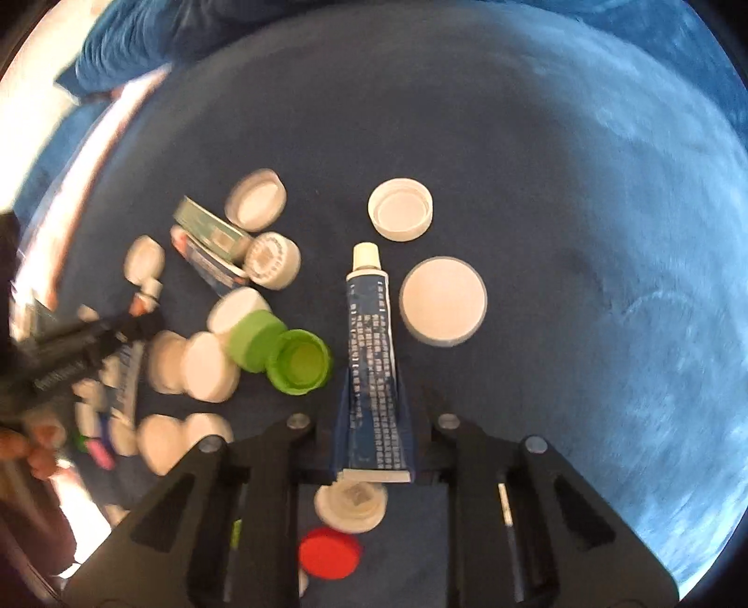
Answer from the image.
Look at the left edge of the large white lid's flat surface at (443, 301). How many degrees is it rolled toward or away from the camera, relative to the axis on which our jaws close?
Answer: 11° away.
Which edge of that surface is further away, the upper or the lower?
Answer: Upper.
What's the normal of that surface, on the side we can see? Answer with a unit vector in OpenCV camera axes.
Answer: (-0.17, -0.20, -0.97)
